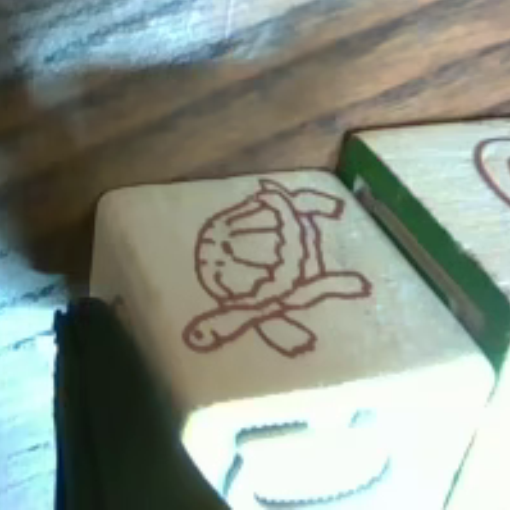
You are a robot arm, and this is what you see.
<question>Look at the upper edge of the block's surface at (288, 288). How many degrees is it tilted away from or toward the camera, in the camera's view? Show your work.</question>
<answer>Normal (right, down, forward): [0.17, -0.74, -0.65]
Result: 47° away</answer>
